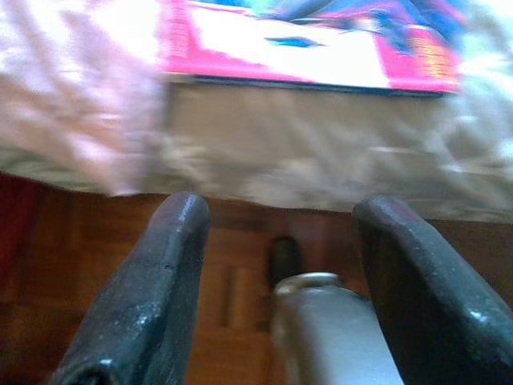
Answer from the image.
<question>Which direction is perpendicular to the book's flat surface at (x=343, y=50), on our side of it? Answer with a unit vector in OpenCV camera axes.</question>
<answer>(0.03, 0.04, -1.00)</answer>
